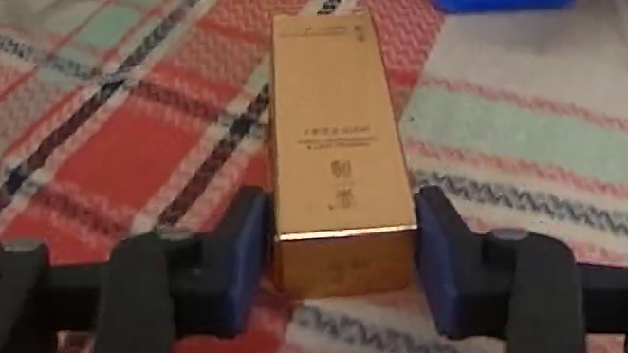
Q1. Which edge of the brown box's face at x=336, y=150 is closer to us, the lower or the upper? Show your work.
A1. Normal (right, down, forward): [-0.05, -0.70, -0.72]
Result: Lower.

